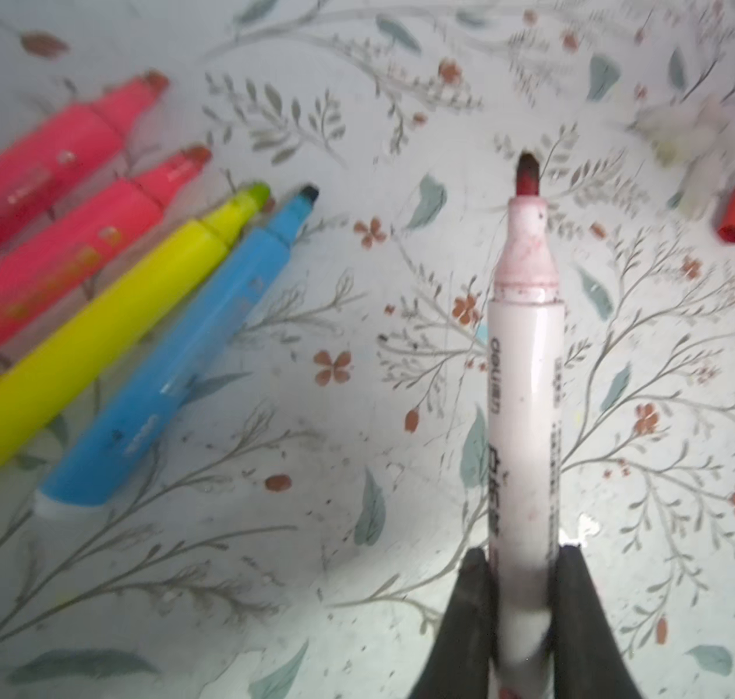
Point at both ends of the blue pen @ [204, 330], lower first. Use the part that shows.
[58, 520] and [316, 188]
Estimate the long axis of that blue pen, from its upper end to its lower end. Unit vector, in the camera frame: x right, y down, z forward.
(-0.52, 0.84, -0.12)
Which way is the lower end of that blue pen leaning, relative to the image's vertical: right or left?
Left
